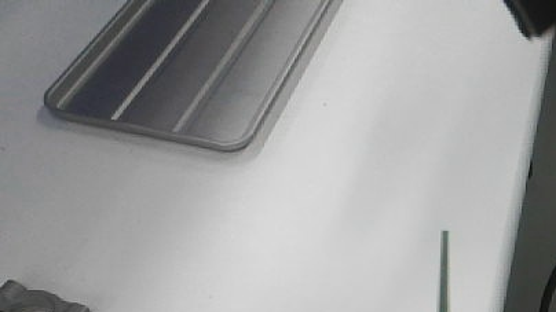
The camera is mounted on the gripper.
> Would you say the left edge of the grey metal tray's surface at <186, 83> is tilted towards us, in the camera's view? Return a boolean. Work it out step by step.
Normal (right, down, forward): [-0.12, -0.73, -0.67]
Result: False
